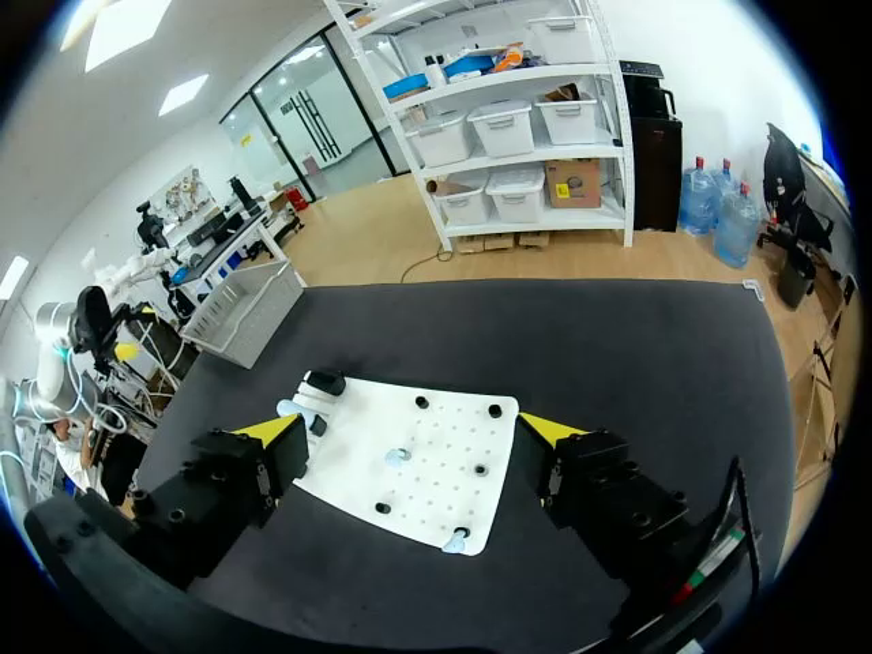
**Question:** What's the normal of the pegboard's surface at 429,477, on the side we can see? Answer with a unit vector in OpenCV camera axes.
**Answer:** [-0.32, -0.63, -0.71]

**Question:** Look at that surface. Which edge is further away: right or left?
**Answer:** the left edge

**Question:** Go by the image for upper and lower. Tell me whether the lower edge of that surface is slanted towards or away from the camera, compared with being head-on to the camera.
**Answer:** towards the camera

